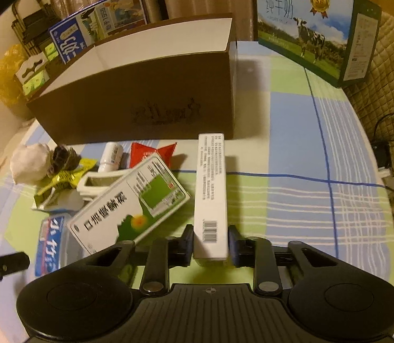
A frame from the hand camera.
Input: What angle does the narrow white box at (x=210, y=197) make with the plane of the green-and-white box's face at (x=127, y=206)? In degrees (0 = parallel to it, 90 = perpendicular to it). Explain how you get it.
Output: Ends: lower (x=210, y=260); upper (x=210, y=133)
Axis, upper to lower (right, down, forward): [-0.04, 0.80, -0.59]
Other normal: [0.25, -0.15, -0.96]
Result: 26°.
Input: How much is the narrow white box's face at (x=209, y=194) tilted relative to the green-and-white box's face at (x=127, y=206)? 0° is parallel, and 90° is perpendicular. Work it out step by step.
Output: Normal (right, down, forward): [-0.13, -0.59, -0.80]
Other normal: [0.25, -0.15, -0.96]
Result: 35°.
